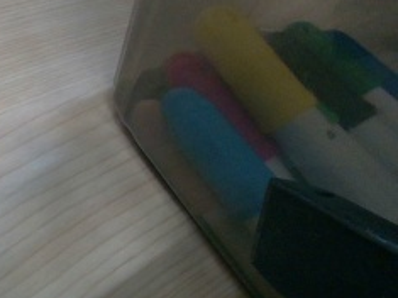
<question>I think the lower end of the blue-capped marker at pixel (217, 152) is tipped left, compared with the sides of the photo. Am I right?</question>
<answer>no</answer>
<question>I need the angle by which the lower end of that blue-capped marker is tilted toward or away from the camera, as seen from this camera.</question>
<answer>away by 1°</answer>
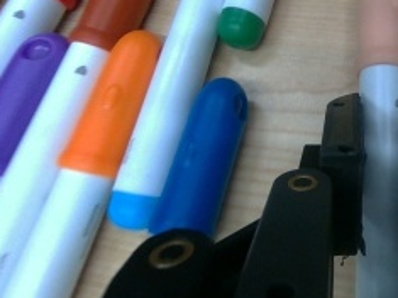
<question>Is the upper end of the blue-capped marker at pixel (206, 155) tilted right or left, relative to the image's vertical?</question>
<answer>right</answer>
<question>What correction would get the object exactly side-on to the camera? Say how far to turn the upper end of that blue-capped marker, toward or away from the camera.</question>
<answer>turn it toward the camera by 8°</answer>
